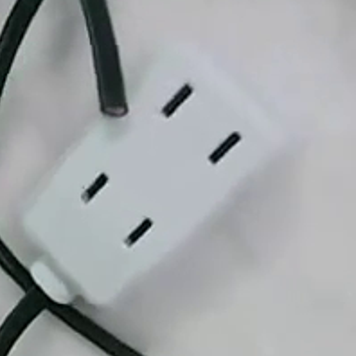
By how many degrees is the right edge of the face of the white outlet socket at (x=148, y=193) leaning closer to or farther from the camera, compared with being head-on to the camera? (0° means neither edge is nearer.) closer by 14°
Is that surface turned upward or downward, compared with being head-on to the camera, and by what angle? down by 6°
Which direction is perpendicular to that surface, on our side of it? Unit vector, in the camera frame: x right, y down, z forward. (-0.21, 0.08, -0.97)
